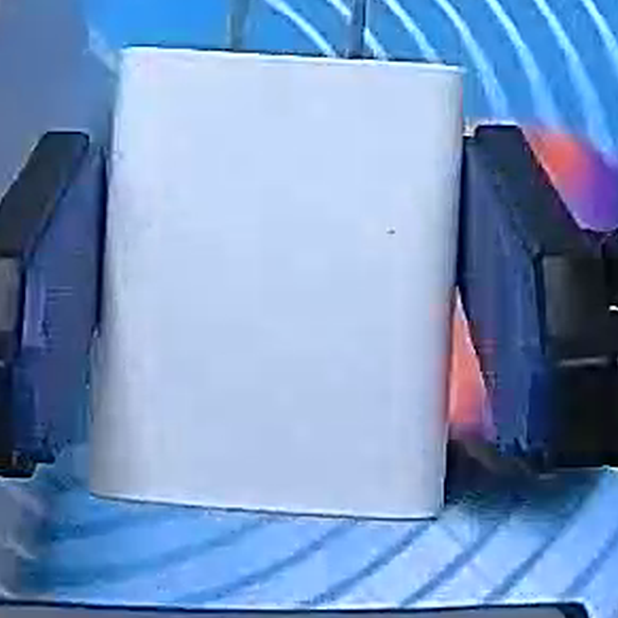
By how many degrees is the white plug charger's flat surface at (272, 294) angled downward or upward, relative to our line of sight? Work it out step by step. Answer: Normal (right, down, forward): (-0.04, 0.02, -1.00)
Result: 0°.
